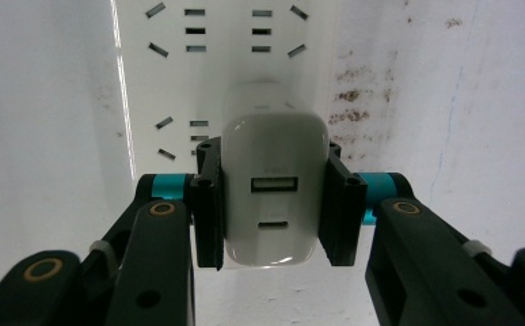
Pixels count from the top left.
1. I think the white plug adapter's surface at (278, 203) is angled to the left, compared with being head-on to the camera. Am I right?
no
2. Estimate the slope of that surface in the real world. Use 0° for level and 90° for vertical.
2°
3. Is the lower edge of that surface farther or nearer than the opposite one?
farther
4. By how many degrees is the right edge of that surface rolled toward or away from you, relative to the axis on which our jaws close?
4° away from me
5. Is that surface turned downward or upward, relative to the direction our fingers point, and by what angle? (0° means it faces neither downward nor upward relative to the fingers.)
1° downward
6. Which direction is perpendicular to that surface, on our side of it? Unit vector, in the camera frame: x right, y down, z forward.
[0.16, 0.32, -0.93]
